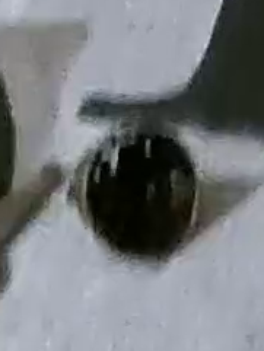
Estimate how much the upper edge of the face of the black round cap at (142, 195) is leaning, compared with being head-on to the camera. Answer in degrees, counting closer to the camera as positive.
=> 4
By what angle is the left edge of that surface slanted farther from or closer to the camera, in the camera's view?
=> 25 degrees closer to the camera.
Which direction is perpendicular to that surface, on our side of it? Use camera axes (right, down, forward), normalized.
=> (0.41, 0.05, -0.91)
